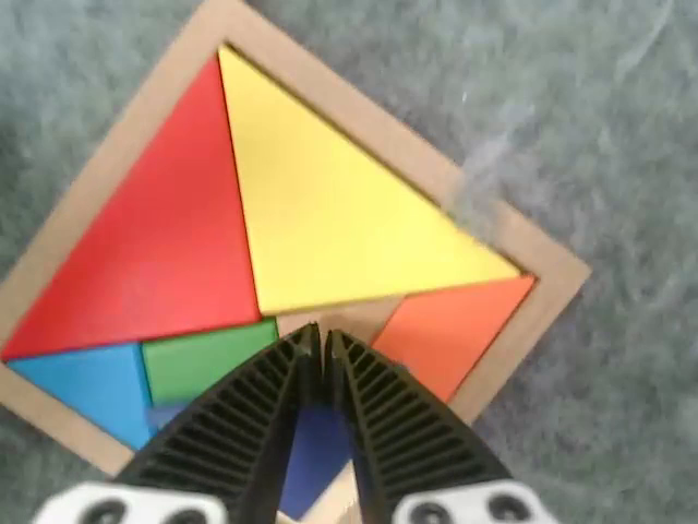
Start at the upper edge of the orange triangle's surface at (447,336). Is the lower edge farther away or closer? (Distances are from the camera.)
farther away
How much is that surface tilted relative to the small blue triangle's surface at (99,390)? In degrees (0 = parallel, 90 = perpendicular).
2 degrees
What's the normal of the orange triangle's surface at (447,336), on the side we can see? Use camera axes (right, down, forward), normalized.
[0.01, 0.09, -1.00]
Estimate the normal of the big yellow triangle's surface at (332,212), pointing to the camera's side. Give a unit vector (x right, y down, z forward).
[0.02, 0.05, -1.00]
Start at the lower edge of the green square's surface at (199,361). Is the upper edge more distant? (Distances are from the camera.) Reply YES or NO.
NO
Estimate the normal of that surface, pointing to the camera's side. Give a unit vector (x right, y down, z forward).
[-0.01, 0.08, -1.00]
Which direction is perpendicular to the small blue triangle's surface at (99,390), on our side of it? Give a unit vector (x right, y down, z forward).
[-0.02, 0.10, -0.99]
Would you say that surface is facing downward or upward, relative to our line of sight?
down
